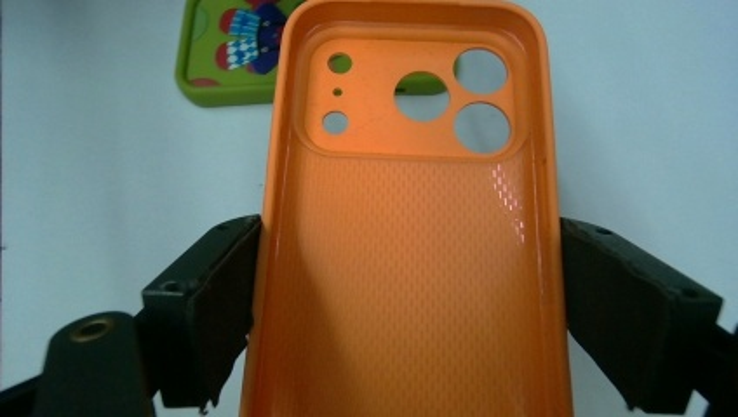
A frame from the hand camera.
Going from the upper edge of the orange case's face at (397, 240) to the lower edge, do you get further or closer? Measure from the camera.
closer

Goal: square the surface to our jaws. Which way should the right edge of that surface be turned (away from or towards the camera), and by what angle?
turn it 1 degree away from the camera

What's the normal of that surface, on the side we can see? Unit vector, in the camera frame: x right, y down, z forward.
x=-0.01, y=-0.24, z=-0.97

